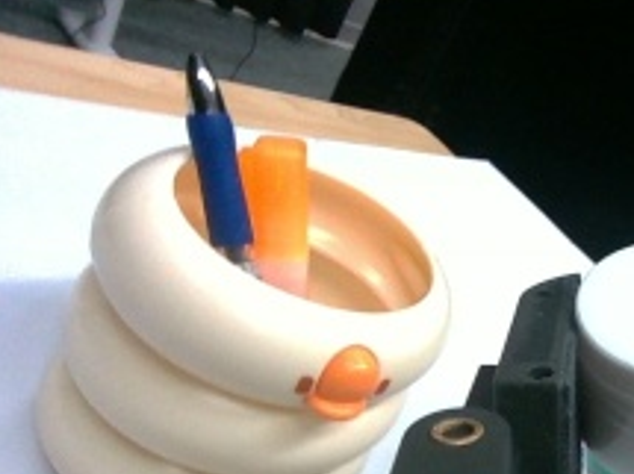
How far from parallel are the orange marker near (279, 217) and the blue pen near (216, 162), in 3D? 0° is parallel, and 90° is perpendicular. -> 9 degrees
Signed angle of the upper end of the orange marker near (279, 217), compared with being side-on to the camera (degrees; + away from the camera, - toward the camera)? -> -14
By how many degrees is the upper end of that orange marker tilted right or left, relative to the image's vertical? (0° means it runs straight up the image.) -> 2 degrees left
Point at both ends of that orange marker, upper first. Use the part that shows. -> (277, 136) and (281, 296)
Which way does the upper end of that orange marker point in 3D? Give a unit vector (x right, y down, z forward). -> (0.01, -0.97, -0.26)
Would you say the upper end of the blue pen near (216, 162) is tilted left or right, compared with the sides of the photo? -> Left
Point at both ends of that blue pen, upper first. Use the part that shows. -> (197, 54) and (235, 261)
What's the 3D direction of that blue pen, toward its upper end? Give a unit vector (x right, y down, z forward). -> (-0.11, -0.98, -0.16)
